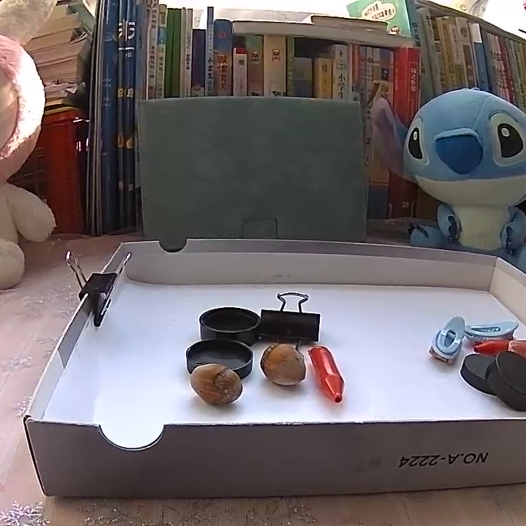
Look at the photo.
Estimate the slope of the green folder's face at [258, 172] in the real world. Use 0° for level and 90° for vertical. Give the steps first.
Normal (right, down, forward): [0.18, 0.06, -0.98]
Up: [0.05, -0.95, -0.31]
Result: 75 deg

